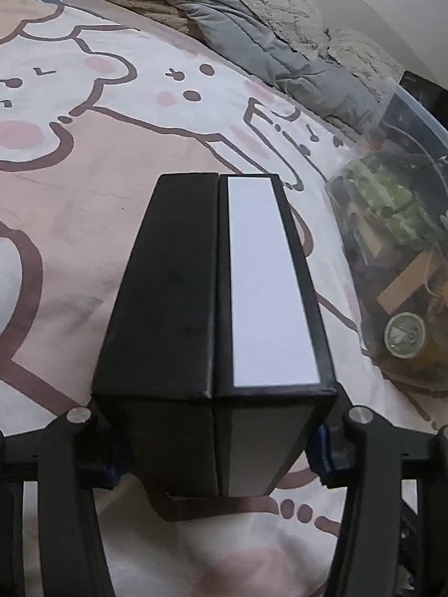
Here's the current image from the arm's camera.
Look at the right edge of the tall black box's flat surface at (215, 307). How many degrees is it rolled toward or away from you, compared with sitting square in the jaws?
toward by 3 degrees
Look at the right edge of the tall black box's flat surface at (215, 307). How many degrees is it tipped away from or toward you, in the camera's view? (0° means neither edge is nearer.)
toward by 3 degrees
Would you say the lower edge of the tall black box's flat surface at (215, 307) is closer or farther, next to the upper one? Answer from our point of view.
closer
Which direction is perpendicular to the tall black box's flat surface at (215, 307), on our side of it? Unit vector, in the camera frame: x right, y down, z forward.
x=-0.02, y=-0.66, z=-0.75
